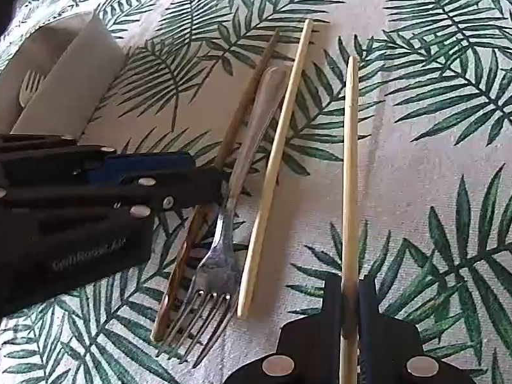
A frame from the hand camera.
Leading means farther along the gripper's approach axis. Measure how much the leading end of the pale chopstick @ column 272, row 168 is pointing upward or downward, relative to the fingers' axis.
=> 47° upward.
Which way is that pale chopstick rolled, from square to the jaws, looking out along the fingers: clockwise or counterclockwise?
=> Clockwise.
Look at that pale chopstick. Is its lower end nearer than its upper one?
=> Yes.
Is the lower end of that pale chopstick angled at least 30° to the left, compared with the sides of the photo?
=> No.
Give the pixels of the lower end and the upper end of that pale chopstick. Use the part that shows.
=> column 242, row 318 and column 311, row 19
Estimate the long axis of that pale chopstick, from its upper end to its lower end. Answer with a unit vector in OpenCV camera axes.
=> x=-0.21, y=0.88, z=-0.43
